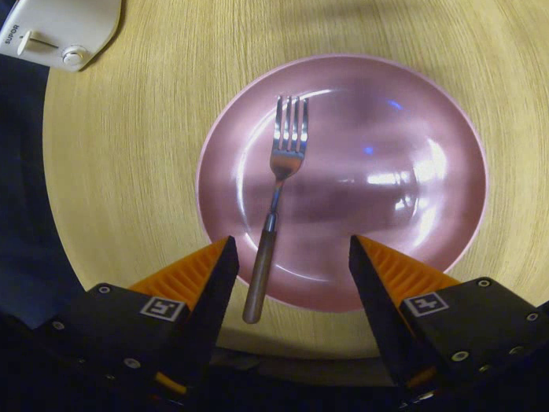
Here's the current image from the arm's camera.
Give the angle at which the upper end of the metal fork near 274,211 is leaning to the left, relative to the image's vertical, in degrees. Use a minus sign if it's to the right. -12
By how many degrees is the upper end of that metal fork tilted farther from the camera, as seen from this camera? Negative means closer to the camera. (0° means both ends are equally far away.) -2
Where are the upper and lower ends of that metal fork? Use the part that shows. 299,97 and 249,323
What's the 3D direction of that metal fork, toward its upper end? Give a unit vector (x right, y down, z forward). [0.19, -0.98, -0.01]
